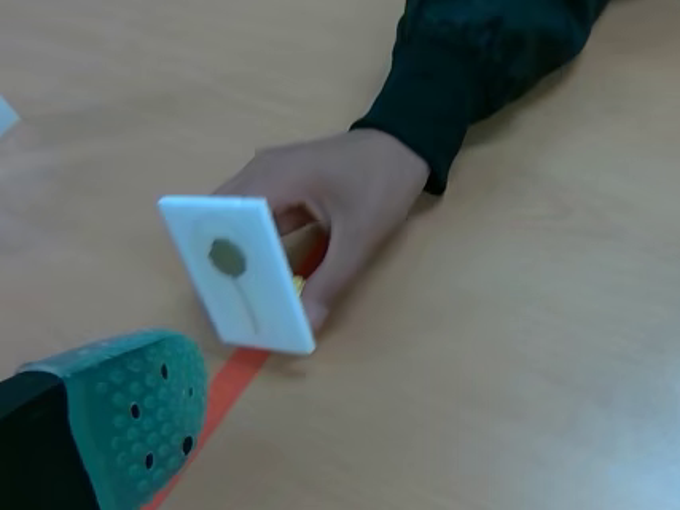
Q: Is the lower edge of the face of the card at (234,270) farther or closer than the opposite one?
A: Farther.
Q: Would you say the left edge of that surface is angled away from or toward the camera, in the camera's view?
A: Away.
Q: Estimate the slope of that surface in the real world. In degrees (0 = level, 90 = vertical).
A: 68°.
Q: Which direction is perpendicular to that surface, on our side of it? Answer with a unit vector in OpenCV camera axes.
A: (-0.43, 0.48, -0.77)
